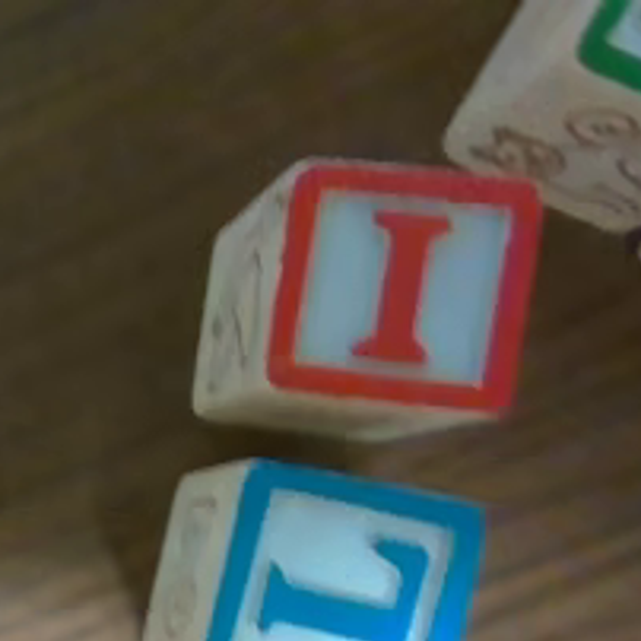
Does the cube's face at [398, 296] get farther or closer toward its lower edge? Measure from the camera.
closer
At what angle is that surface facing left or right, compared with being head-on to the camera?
right by 25°
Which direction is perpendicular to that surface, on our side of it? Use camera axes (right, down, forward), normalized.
(0.36, -0.21, -0.91)
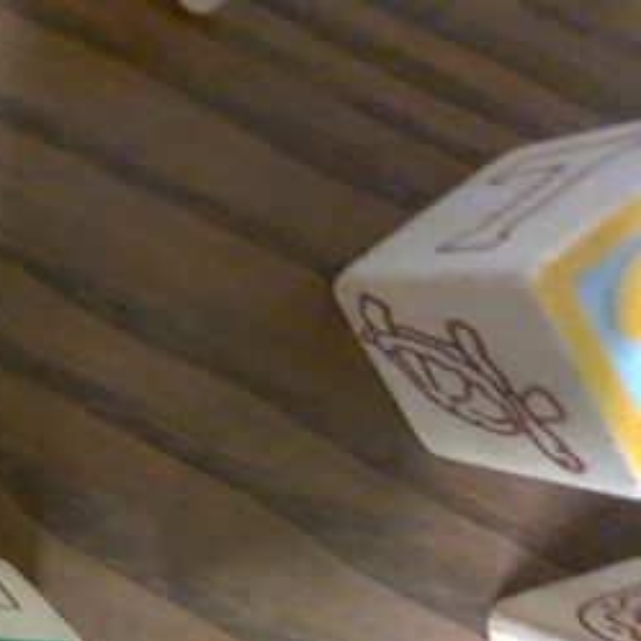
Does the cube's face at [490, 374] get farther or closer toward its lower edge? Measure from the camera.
farther
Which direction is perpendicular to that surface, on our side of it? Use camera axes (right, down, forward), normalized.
(-0.69, 0.57, -0.46)
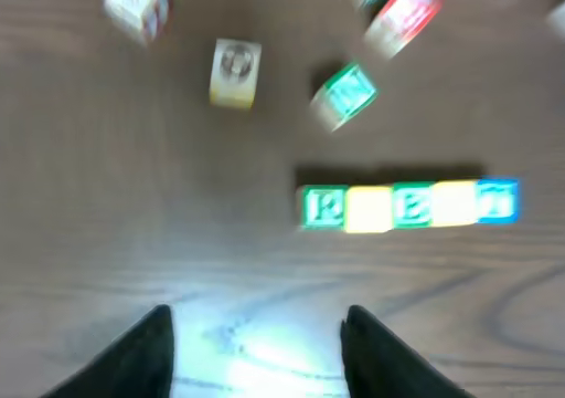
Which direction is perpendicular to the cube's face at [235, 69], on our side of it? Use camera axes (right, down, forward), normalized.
(0.12, 0.01, -0.99)
